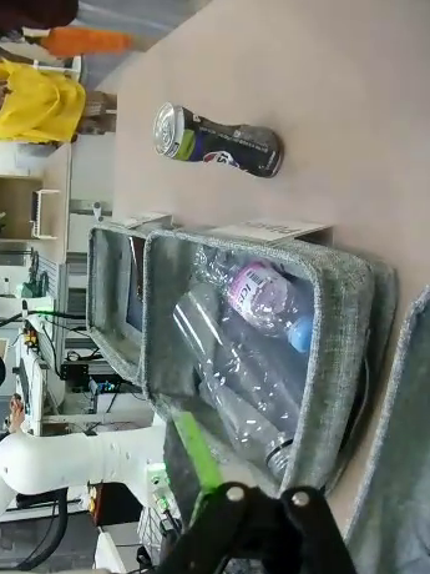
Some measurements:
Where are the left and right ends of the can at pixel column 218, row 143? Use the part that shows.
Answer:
column 153, row 131 and column 282, row 158
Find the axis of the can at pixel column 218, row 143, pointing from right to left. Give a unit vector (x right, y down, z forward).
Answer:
[-0.89, -0.08, -0.46]
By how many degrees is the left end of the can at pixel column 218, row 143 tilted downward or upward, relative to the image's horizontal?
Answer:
12° upward
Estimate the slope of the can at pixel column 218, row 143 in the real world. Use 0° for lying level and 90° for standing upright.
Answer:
85°
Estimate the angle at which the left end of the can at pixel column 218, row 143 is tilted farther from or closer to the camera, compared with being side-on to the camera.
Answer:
26° closer to the camera
